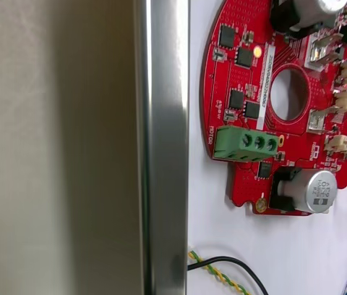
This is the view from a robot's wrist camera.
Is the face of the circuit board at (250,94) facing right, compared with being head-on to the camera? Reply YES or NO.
YES

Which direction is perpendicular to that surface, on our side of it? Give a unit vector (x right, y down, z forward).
(0.47, 0.00, -0.88)

